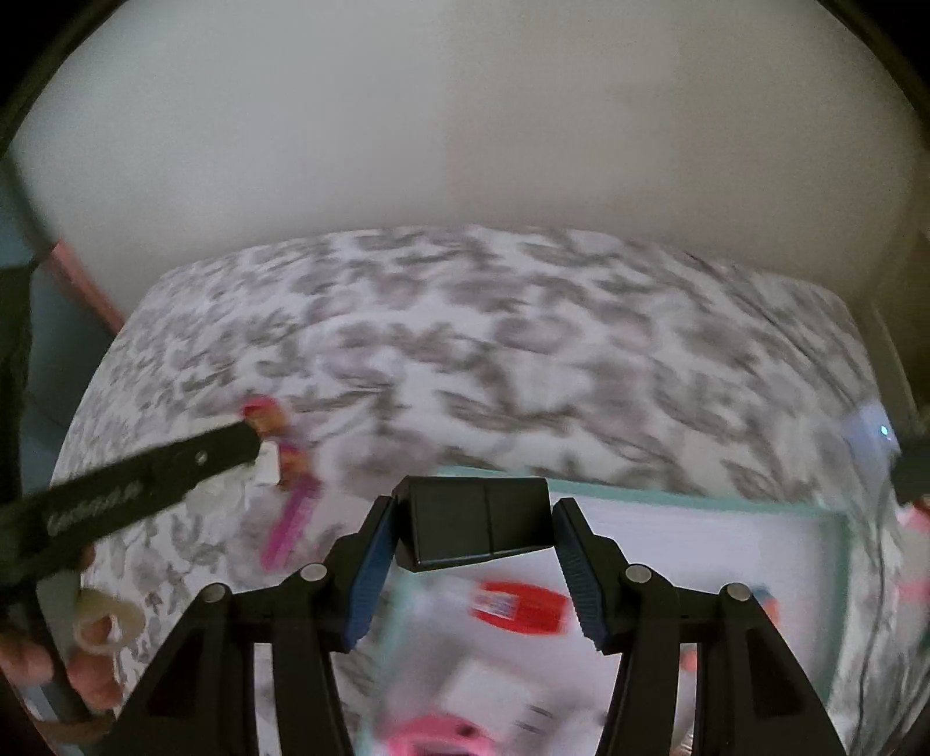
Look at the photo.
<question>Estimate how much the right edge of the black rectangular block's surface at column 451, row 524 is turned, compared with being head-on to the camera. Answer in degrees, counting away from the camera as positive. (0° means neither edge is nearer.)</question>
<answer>-2</answer>
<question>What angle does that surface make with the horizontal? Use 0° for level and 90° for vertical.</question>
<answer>11°</answer>
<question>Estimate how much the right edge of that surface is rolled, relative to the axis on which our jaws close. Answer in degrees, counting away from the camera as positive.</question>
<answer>1</answer>
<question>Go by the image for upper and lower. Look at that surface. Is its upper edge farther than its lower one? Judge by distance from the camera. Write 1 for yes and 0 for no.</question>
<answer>1</answer>
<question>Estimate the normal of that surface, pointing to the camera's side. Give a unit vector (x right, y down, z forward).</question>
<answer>[0.00, -0.65, -0.76]</answer>
